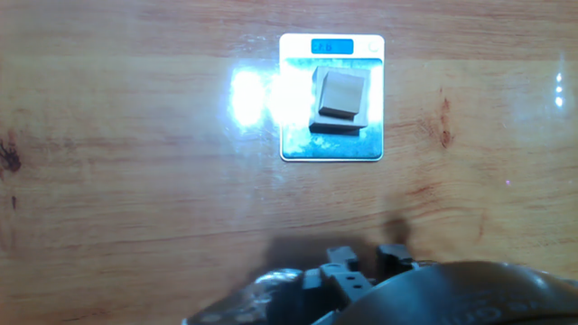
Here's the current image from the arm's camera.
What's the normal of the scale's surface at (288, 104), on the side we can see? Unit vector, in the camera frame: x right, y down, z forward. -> [0.01, 0.00, -1.00]
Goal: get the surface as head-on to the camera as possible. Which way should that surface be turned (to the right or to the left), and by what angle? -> 0°
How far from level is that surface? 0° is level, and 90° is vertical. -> 2°
